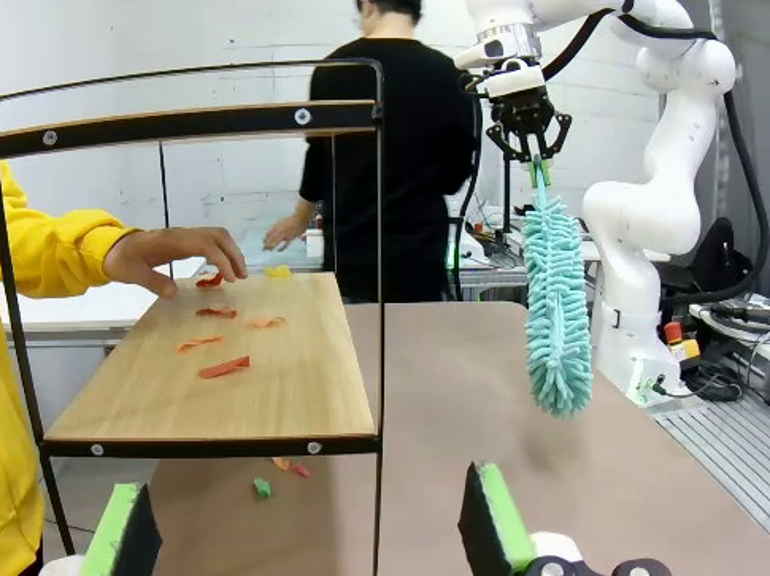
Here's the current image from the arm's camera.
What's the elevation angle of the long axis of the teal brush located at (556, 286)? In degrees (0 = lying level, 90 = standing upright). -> 35 degrees
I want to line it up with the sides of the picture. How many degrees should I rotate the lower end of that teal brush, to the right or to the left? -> Turn it 4 degrees to the left
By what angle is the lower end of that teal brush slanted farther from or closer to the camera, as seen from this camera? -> 43 degrees closer to the camera
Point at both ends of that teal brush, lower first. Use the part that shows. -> (561, 416) and (542, 157)
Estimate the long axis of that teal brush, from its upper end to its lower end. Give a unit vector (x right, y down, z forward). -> x=-0.13, y=0.76, z=-0.64
